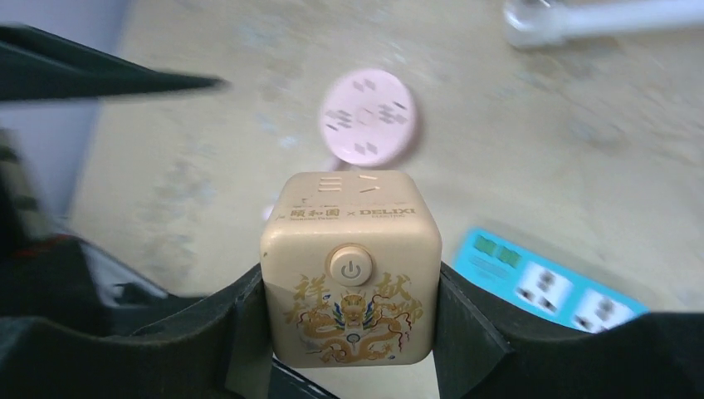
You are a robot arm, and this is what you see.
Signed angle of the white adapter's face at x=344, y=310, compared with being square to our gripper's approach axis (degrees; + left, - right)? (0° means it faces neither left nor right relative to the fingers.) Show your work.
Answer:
Normal (right, down, forward): (0.01, 0.31, -0.95)
Fingers: (0.01, -0.72, 0.70)
Result: -2
